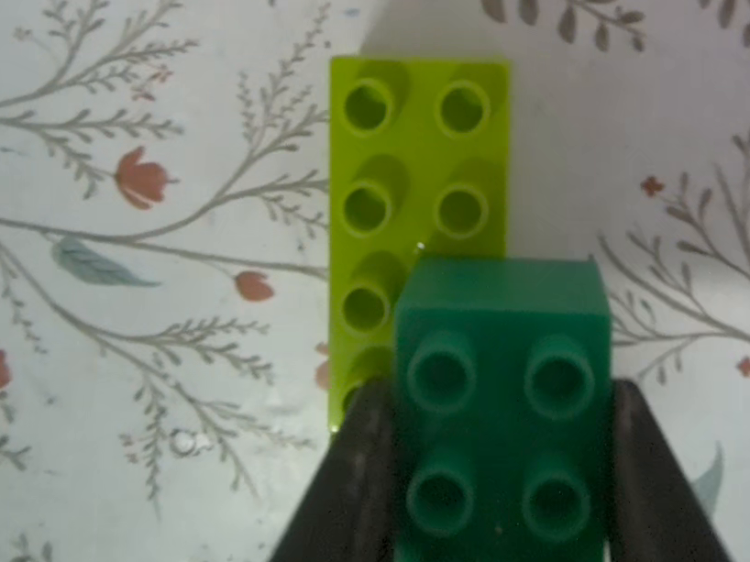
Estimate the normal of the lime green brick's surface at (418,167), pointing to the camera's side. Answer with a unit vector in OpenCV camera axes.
x=-0.21, y=0.29, z=-0.93
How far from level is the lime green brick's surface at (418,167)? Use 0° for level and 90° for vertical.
4°.
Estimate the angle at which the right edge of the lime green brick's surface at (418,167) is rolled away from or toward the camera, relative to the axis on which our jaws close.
Toward the camera by 1°.
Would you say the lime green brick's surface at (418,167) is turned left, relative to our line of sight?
Yes.
